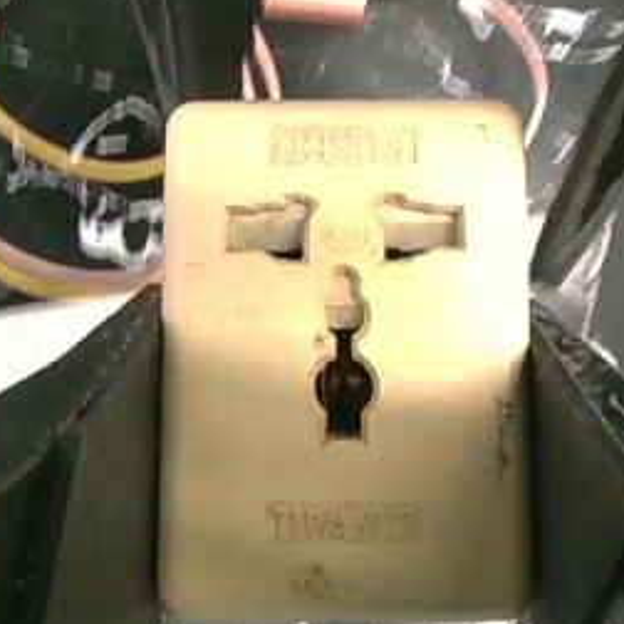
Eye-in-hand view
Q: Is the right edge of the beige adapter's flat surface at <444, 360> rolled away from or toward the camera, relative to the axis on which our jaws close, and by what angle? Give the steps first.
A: Normal (right, down, forward): (-0.06, 0.00, -1.00)
Line between the fingertips: (1.00, 0.02, -0.05)
Result: toward the camera by 1°
